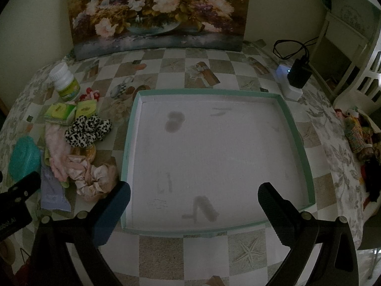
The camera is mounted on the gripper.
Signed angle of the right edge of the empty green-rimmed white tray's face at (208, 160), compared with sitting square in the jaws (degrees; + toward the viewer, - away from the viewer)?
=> -2
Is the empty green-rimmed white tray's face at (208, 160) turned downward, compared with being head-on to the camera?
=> no
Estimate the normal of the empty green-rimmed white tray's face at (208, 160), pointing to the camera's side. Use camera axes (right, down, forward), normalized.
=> [0.03, -0.45, -0.89]
